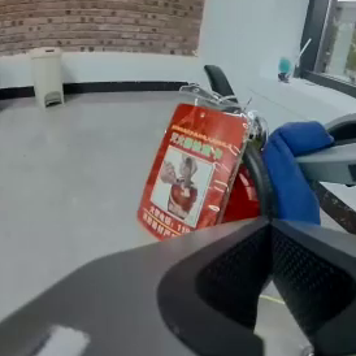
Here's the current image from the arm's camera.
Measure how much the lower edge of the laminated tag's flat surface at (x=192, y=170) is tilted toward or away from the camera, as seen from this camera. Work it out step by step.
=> Normal (right, down, forward): x=-0.64, y=-0.01, z=-0.77
Result: Toward by 3°.
